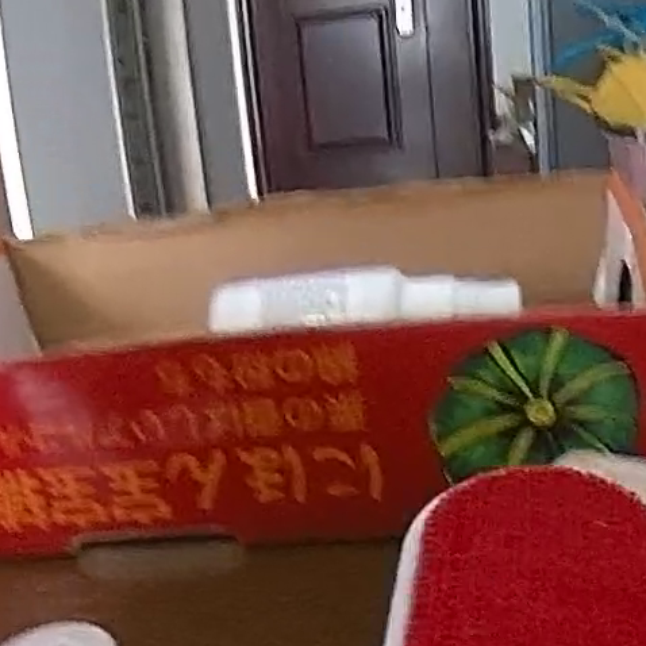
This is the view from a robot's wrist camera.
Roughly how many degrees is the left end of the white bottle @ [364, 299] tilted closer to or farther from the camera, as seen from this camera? farther by 6°
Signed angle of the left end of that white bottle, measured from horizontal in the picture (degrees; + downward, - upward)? 3
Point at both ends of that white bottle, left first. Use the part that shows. [207, 308] and [521, 294]
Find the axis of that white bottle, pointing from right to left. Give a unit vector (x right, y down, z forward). x=-0.99, y=0.04, z=0.14
